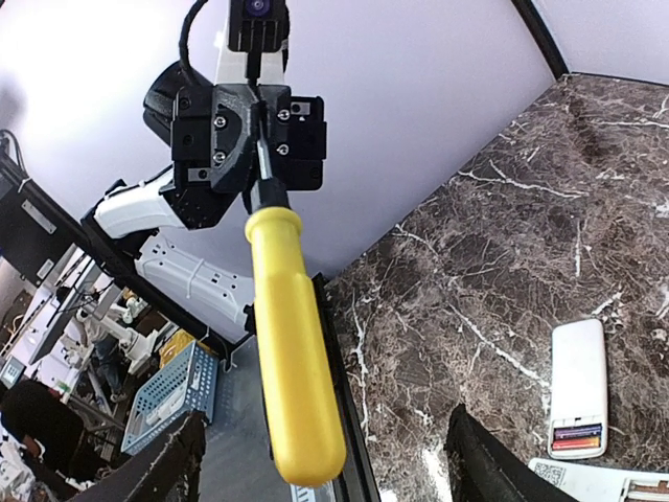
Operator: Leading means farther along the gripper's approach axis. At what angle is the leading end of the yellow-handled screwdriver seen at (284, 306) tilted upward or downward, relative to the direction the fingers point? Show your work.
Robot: Ends: upper (262, 125); lower (314, 486)
Axis, lower to upper (right, down, forward): x=-0.20, y=-0.77, z=0.60
Fingers: x=-0.02, y=-0.43, z=0.90
Result: 27° up.
